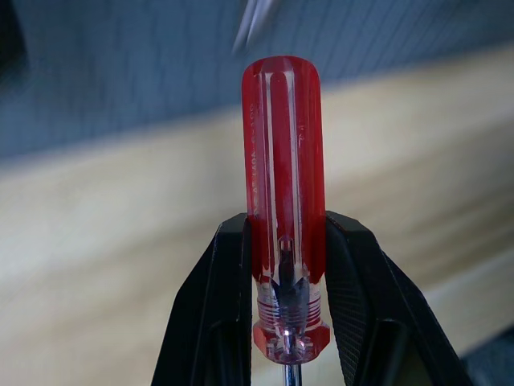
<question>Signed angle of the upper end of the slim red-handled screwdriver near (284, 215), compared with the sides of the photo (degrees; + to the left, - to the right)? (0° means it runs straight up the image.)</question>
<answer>2</answer>
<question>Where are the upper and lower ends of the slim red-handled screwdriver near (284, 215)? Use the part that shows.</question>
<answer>(278, 56) and (290, 385)</answer>
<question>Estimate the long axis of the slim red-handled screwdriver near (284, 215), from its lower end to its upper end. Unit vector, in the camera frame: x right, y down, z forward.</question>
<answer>[-0.04, -1.00, -0.07]</answer>
